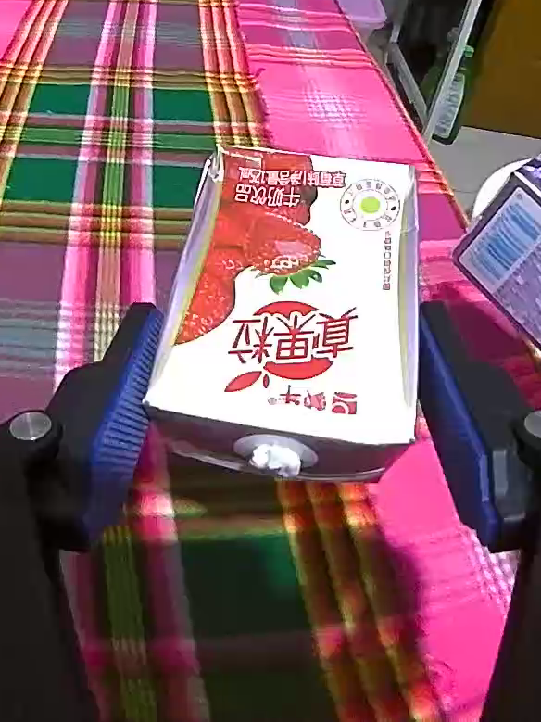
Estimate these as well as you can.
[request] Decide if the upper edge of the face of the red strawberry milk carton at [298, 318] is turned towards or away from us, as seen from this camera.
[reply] away from us
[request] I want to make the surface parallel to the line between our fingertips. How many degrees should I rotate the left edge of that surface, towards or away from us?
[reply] 0°
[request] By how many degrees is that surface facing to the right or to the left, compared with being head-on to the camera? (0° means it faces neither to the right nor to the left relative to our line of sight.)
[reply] 2° to the right
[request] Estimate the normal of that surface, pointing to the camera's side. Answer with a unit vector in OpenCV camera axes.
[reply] (-0.01, -0.47, -0.88)
